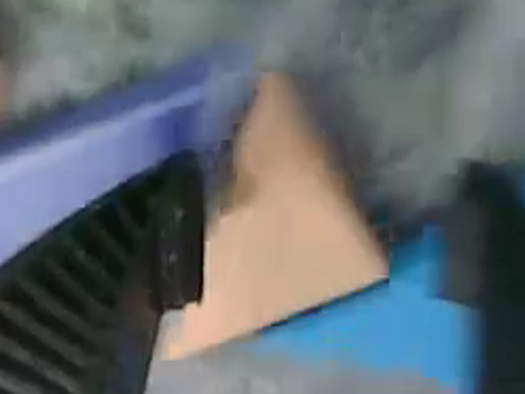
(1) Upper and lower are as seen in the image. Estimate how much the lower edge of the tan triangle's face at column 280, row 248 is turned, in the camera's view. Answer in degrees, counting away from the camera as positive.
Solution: 37
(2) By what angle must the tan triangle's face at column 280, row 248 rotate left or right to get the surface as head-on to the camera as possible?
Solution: Turn it right by 5 degrees
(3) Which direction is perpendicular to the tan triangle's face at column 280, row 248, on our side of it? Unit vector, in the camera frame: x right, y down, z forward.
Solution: [-0.08, 0.56, -0.83]
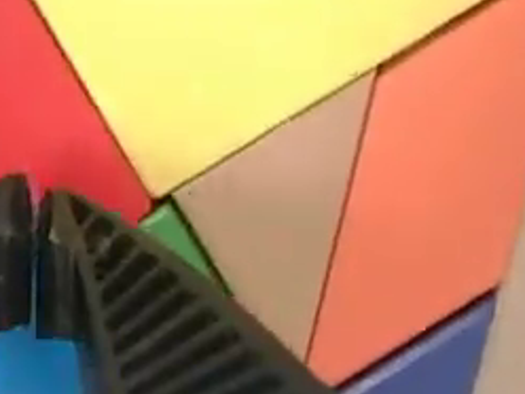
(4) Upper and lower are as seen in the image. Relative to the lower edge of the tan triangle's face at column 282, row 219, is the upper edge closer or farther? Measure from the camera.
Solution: Closer
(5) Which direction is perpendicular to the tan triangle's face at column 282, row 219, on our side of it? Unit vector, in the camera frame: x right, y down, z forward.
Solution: [0.22, 0.16, -0.96]
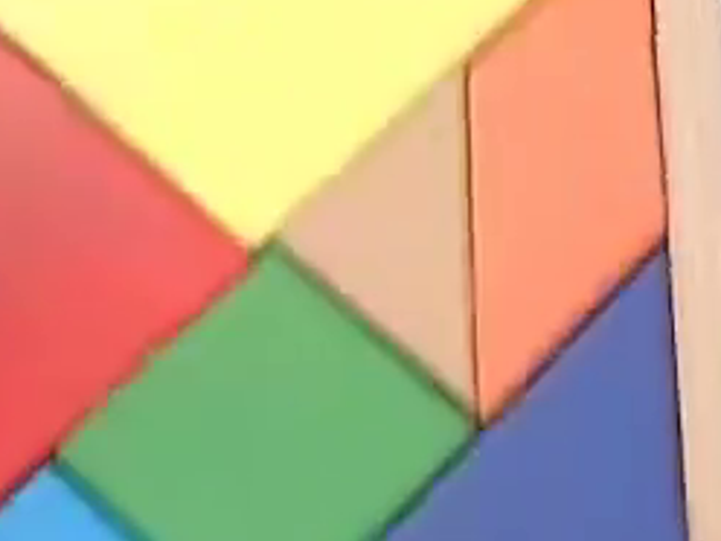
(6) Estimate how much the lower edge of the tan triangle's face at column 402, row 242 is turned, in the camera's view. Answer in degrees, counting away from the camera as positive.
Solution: -23
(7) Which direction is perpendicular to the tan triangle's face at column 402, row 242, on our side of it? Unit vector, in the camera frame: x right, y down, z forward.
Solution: [-0.21, -0.36, -0.91]
